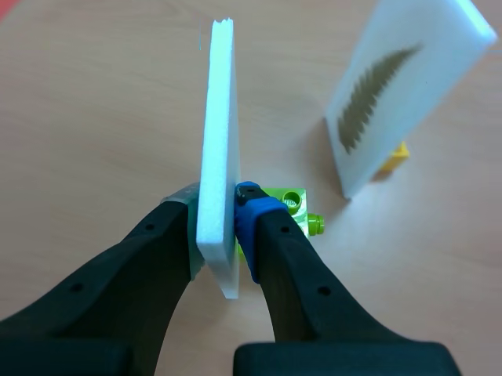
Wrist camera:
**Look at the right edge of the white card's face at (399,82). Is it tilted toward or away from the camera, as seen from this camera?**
toward

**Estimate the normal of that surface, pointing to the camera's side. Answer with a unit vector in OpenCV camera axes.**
[-0.99, 0.05, -0.15]

